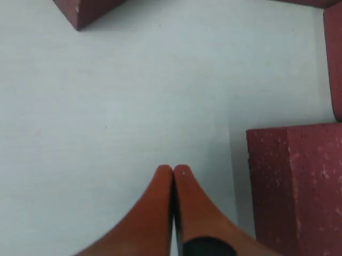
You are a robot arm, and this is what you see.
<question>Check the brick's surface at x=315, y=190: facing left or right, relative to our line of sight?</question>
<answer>Right</answer>
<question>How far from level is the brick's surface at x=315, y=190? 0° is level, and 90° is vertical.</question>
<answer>1°</answer>
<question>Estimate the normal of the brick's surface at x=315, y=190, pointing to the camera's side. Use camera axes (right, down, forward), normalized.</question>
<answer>[0.39, -0.02, -0.92]</answer>
